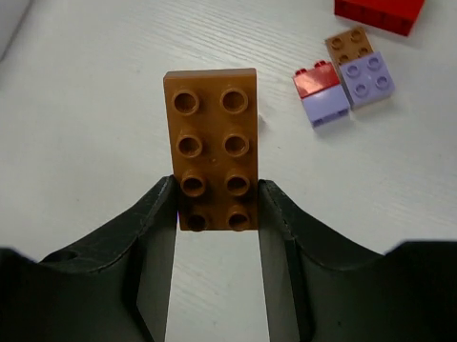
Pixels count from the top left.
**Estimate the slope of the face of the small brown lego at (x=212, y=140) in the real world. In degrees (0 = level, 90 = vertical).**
29°

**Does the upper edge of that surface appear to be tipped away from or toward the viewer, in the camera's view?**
toward

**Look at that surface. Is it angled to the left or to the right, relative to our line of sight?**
left

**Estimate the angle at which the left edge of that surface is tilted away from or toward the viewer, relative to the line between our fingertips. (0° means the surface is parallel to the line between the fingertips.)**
away by 7°

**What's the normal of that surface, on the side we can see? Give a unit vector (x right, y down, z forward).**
[-0.11, 0.42, -0.90]

